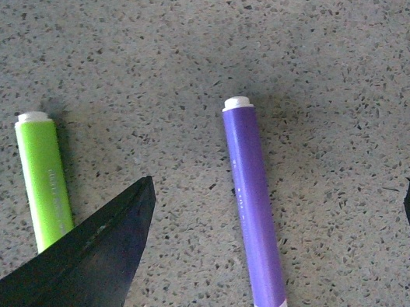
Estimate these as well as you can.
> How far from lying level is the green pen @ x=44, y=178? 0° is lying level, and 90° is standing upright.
2 degrees
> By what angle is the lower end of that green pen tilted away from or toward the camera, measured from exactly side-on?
toward by 2 degrees
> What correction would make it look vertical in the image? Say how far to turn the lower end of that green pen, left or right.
turn it left by 11 degrees
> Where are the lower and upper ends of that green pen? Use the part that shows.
x=57, y=246 and x=31, y=111
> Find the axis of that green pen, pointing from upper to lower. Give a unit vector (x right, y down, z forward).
x=0.22, y=0.97, z=0.00
